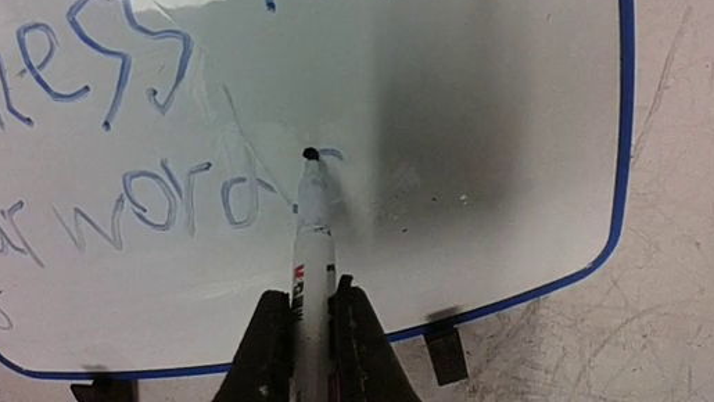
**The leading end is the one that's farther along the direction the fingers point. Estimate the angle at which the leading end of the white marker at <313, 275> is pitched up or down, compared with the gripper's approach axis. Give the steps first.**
Ends: upper <315, 149>; lower <310, 401>
Axis, lower to upper (right, down, forward): x=-0.07, y=-0.55, z=0.83
Fingers: x=-0.08, y=-0.67, z=0.74
Result: down by 9°

